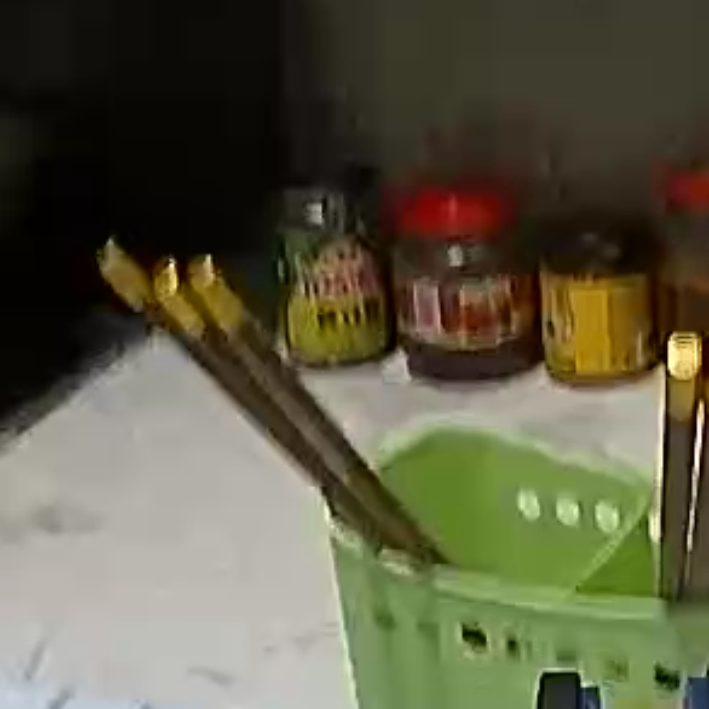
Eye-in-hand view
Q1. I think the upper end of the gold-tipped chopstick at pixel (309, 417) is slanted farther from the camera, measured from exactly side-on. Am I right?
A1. no

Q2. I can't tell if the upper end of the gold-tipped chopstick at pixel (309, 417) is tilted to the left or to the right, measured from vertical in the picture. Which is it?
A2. left

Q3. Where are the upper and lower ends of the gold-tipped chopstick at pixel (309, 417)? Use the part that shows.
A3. (188, 267) and (433, 564)

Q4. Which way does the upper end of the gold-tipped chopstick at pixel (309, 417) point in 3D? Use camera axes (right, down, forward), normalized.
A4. [-0.48, -0.63, -0.61]

